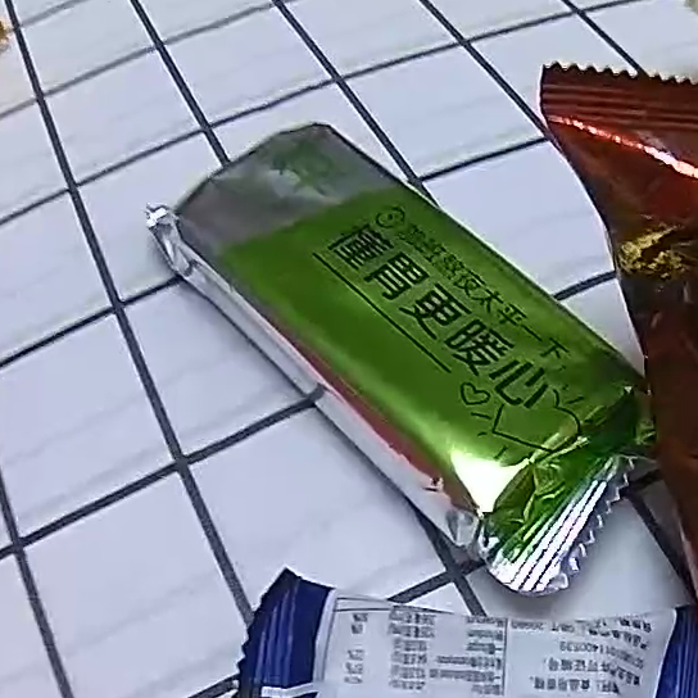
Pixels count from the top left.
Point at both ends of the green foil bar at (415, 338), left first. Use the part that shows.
(207, 153) and (619, 531)
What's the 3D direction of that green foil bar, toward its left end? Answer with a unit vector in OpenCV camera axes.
x=-0.63, y=-0.61, z=0.48
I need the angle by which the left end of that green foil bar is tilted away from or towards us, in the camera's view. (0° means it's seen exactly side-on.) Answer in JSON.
{"direction": "away", "degrees": 29}
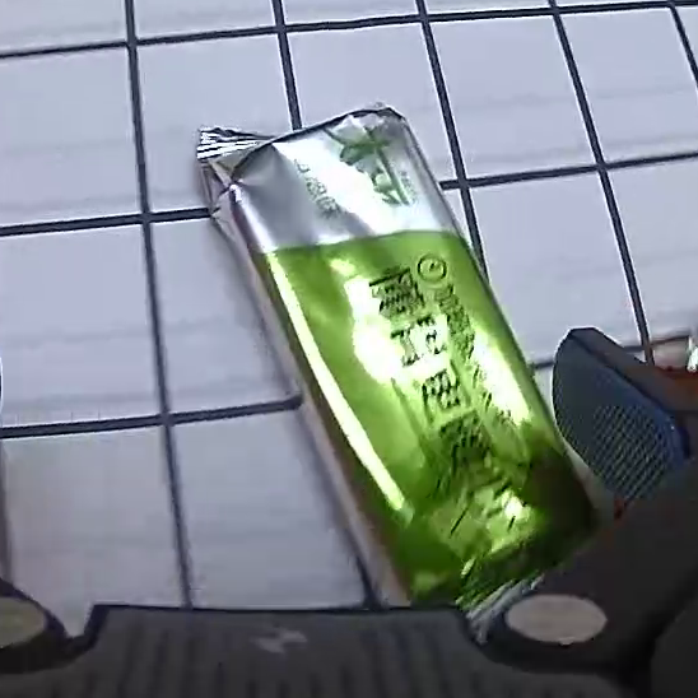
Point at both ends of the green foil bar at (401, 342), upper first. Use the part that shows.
(288, 95) and (513, 588)
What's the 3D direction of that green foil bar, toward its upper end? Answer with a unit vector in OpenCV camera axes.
x=-0.40, y=-0.91, z=0.14
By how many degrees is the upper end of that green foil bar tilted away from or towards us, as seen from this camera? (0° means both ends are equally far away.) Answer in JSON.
{"direction": "away", "degrees": 8}
